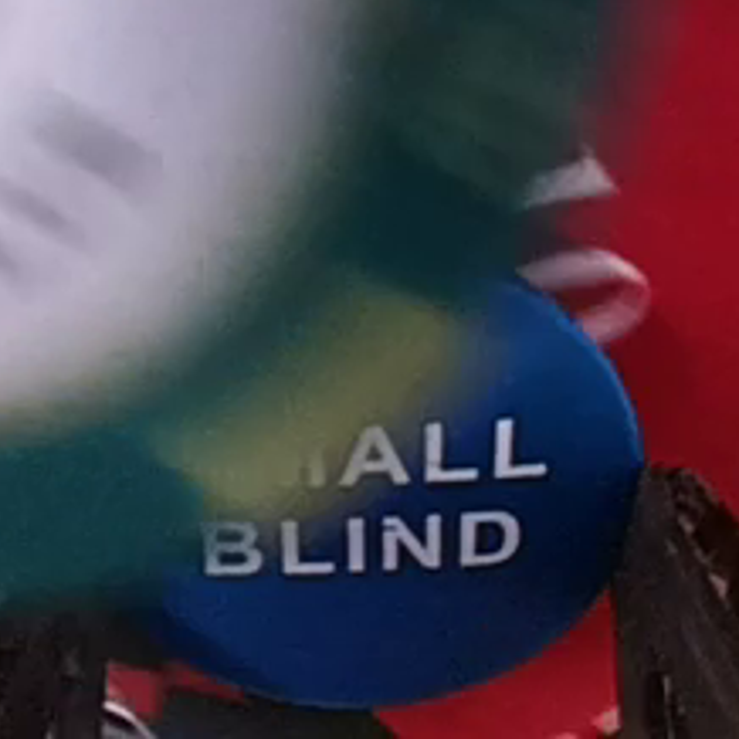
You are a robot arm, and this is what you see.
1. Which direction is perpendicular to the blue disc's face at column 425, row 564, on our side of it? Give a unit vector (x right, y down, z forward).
(-0.02, 0.43, -0.90)
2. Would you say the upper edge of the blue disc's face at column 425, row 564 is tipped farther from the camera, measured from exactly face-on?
no
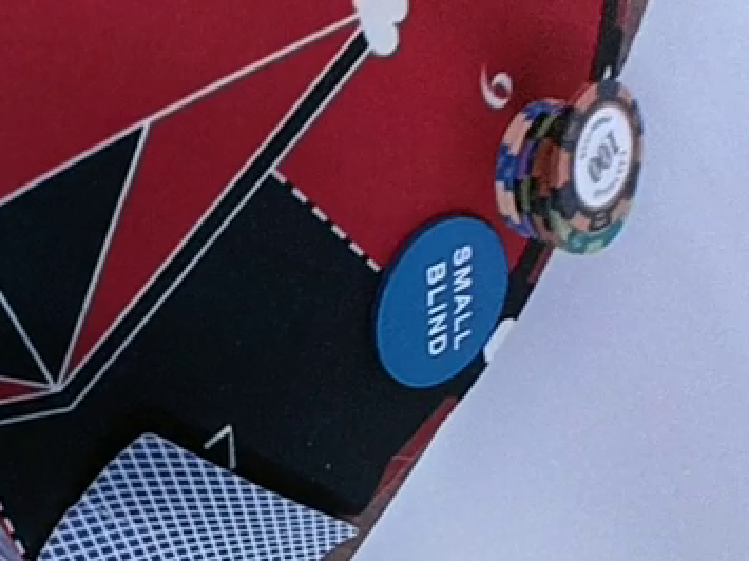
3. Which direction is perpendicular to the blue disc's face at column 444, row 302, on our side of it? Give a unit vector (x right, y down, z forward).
(0.59, 0.33, -0.74)
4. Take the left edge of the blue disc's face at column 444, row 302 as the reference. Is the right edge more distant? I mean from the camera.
yes
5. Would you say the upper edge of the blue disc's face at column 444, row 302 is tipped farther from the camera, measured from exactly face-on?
no
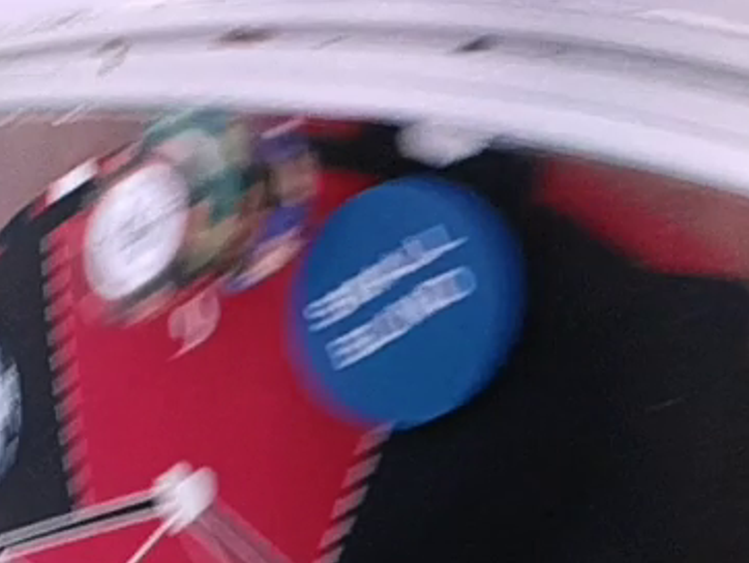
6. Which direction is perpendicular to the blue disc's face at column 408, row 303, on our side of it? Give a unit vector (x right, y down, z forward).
(-0.52, -0.11, -0.84)
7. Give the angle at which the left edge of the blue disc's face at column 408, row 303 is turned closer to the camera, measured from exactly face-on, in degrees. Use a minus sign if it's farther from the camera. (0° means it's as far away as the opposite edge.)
-29
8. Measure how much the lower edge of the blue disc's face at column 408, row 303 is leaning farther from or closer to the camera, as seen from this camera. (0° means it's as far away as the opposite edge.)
closer to the camera by 6 degrees
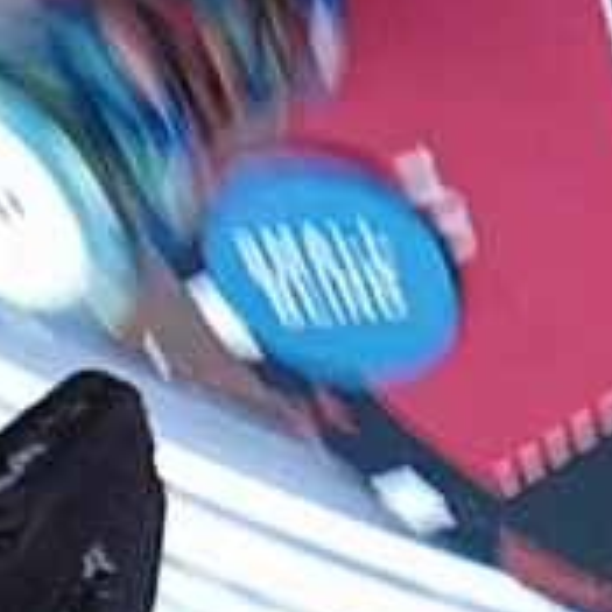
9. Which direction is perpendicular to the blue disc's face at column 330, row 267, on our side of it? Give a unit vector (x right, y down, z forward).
(-0.34, 0.59, -0.74)
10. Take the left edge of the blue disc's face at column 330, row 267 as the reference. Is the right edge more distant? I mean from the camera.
no
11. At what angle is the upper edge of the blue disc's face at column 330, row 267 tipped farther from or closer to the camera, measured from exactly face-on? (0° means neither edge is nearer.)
closer to the camera by 36 degrees
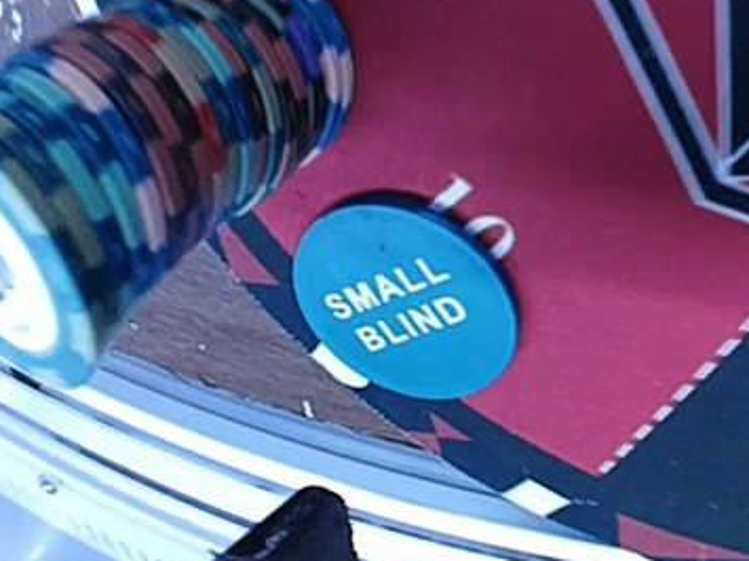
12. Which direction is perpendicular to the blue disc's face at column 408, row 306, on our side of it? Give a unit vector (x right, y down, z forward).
(-0.40, 0.55, -0.73)
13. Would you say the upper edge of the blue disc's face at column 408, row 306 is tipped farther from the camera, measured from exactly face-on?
no
